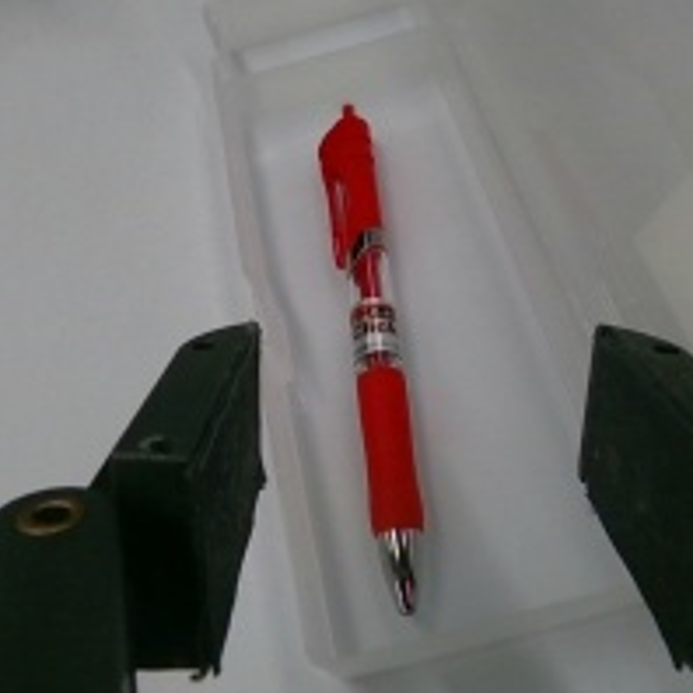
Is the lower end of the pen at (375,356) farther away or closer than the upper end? closer
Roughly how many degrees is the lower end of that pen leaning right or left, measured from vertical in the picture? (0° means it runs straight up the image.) right by 8 degrees
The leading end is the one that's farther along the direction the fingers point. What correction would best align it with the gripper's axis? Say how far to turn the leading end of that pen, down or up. turn it down by 40 degrees
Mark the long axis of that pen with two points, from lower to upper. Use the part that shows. (411,613) and (341,107)
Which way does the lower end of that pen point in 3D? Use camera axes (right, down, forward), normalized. [0.10, 0.85, -0.51]
